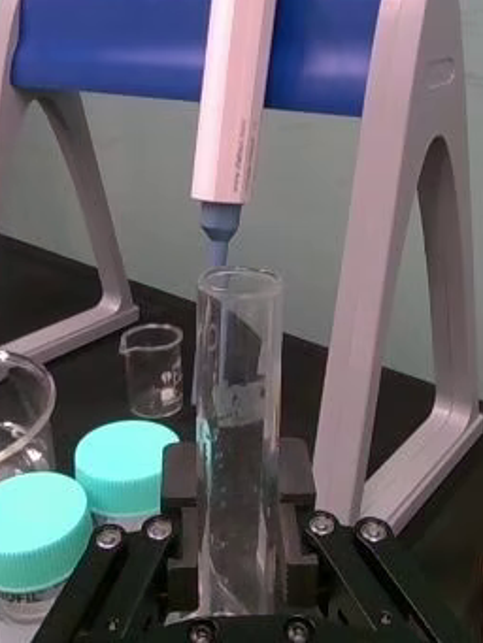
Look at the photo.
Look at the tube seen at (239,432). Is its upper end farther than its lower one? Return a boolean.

false

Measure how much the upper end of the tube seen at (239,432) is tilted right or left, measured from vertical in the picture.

1 deg right

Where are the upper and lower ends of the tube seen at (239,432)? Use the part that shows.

(240,269) and (237,615)

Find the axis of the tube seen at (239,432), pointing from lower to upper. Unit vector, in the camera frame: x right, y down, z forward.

(0.01, -0.96, -0.29)

